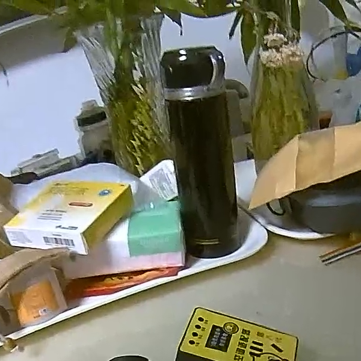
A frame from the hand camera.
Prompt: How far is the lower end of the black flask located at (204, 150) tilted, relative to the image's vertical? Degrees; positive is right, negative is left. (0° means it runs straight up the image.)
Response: 6

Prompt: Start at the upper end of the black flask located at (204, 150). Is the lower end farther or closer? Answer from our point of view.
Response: Farther.

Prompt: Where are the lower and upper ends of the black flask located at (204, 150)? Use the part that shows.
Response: (215, 257) and (194, 46)

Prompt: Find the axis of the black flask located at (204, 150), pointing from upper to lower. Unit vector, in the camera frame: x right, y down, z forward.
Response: (0.12, 0.94, 0.32)

